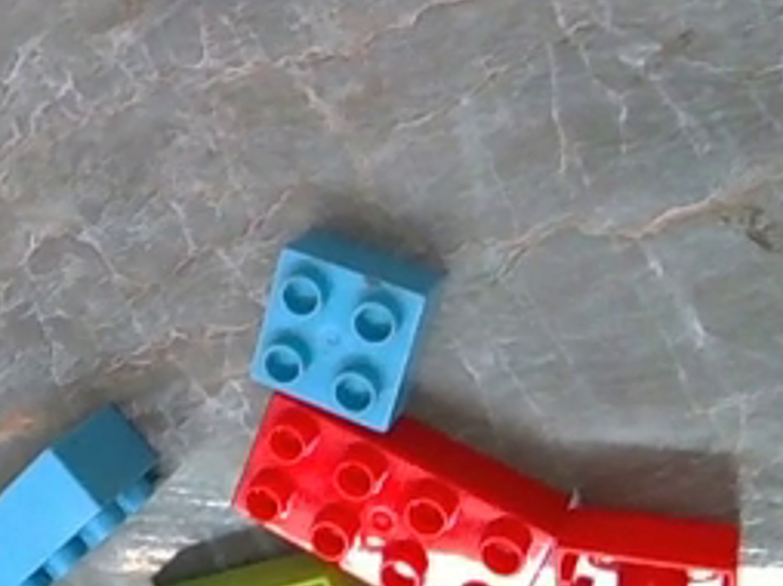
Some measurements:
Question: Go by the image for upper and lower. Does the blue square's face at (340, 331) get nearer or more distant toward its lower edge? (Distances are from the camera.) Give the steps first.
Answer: Normal (right, down, forward): (-0.26, 0.24, -0.94)
Result: more distant

